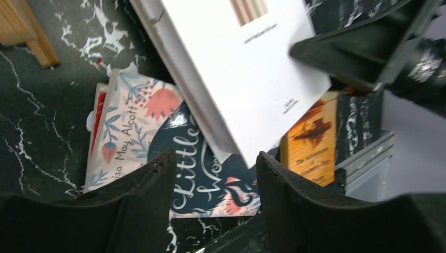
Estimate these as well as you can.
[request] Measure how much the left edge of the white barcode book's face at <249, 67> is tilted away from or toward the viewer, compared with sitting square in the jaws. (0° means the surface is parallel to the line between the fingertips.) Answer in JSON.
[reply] {"direction": "toward", "degrees": 35}
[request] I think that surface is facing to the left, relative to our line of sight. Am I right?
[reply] no
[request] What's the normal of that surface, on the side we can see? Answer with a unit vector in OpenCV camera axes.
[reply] [0.59, 0.01, -0.81]
